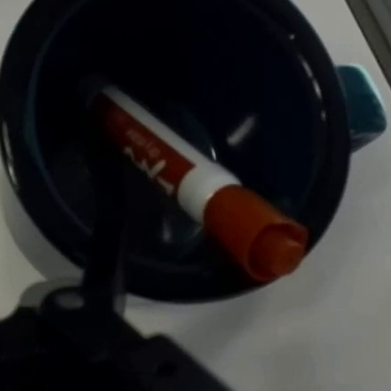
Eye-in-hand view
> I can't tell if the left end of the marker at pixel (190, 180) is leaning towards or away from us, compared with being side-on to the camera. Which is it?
Away
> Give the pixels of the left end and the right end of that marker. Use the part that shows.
(91, 89) and (291, 273)
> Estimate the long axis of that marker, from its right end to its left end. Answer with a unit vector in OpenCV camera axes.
[-0.48, -0.46, 0.74]
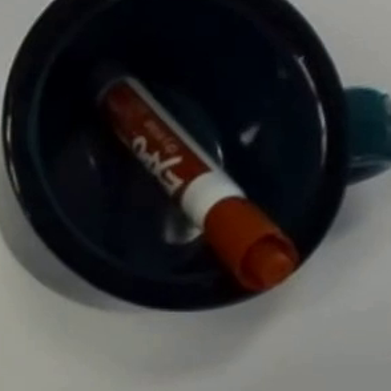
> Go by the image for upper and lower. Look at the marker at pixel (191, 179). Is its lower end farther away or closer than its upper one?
Closer
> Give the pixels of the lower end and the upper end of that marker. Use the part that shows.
(280, 283) and (105, 79)
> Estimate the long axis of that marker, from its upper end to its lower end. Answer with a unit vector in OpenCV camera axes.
[0.52, 0.63, -0.58]
